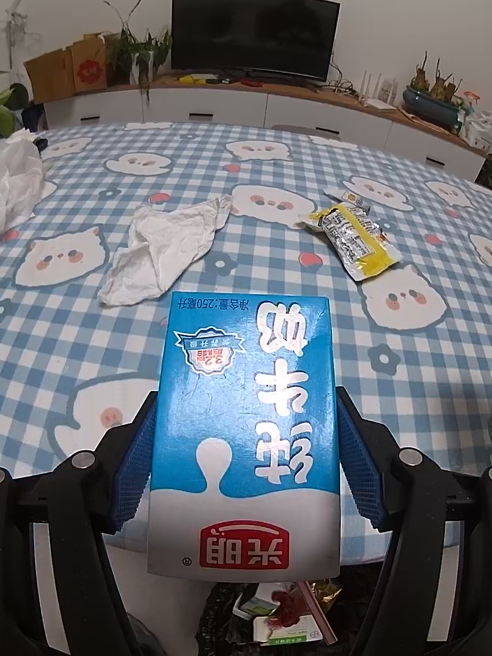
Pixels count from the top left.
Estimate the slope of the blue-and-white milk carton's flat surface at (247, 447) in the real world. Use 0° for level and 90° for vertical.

9 degrees

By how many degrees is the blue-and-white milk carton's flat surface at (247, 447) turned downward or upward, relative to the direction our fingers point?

44 degrees up

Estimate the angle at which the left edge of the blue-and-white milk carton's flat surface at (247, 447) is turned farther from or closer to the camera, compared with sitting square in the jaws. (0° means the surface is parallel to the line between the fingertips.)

0 degrees

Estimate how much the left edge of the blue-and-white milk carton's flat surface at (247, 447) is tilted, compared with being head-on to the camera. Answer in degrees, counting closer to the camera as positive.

1

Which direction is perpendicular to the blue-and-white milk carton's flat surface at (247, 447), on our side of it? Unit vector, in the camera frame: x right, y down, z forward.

x=0.01, y=-0.45, z=-0.89

